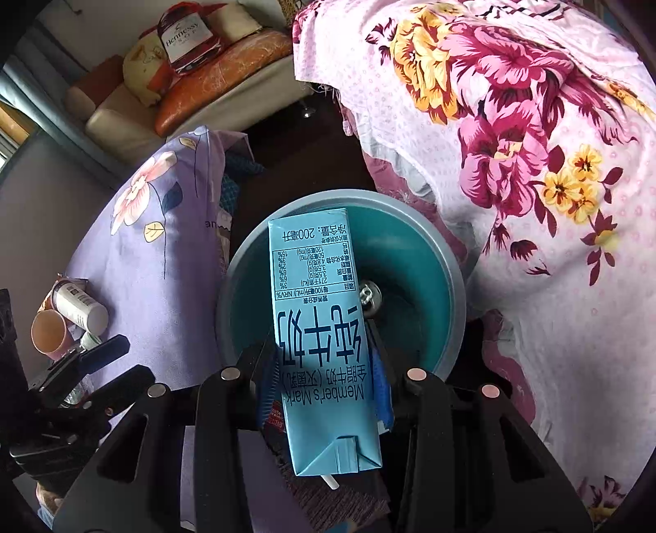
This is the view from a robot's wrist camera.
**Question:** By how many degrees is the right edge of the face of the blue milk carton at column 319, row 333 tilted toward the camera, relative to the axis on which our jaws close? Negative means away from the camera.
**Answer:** 2

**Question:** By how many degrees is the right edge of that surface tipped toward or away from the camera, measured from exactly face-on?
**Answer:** 3 degrees toward

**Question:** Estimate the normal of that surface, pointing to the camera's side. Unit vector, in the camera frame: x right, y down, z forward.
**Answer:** [-0.02, -0.29, -0.96]

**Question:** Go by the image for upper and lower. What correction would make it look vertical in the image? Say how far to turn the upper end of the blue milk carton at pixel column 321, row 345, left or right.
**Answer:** Turn it 9 degrees right

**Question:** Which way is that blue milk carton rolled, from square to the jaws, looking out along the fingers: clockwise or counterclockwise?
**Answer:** Counterclockwise

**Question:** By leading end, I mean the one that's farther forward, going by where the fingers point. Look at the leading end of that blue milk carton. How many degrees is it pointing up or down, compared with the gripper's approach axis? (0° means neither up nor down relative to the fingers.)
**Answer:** 58 degrees up

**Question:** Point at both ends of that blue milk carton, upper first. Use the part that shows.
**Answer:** column 302, row 213 and column 342, row 474

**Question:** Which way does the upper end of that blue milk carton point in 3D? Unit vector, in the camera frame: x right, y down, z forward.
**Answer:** [-0.15, -0.95, 0.28]

